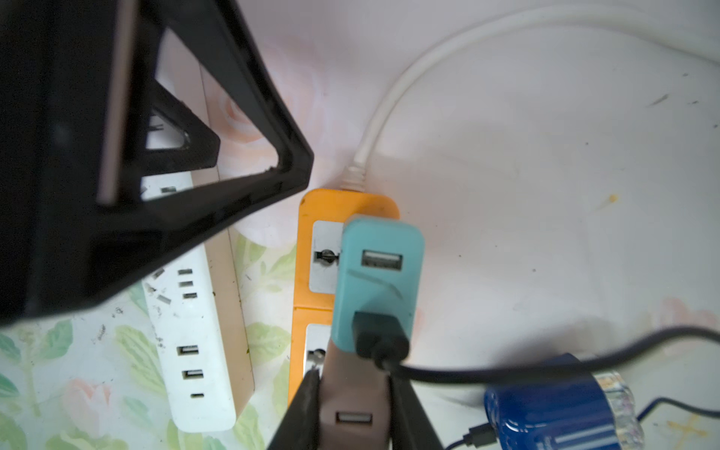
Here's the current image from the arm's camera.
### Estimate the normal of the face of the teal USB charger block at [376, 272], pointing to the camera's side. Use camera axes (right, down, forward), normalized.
x=0.00, y=-0.06, z=-1.00

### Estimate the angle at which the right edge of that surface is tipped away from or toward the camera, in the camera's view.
Away by 4°.

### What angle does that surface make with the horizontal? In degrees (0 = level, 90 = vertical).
11°.

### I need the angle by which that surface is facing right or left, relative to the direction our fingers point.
Left by 1°.

